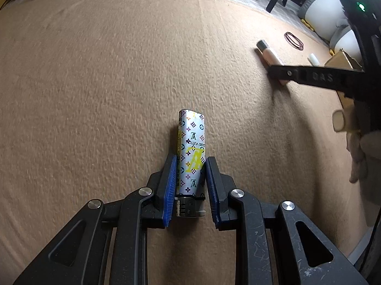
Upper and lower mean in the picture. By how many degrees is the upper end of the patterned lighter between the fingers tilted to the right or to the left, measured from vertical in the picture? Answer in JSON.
{"direction": "none", "degrees": 0}
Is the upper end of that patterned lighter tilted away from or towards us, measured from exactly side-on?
Away
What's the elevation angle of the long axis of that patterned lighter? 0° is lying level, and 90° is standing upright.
4°
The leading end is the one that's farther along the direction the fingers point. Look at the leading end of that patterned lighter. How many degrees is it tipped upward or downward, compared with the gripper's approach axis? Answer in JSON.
{"direction": "up", "degrees": 45}
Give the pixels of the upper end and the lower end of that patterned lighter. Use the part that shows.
(190, 109) and (191, 217)
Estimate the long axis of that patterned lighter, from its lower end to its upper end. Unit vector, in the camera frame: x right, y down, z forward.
[0.00, -0.93, 0.36]
